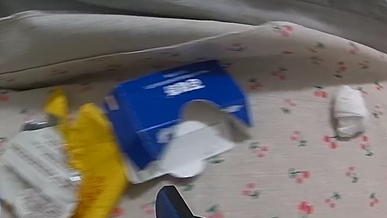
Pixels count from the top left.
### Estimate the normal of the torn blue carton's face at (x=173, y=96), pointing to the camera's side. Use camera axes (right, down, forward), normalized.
(0.17, -0.62, -0.76)

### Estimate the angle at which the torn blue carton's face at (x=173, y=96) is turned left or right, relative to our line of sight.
8 deg right

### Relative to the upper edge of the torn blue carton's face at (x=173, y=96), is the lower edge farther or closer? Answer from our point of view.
closer

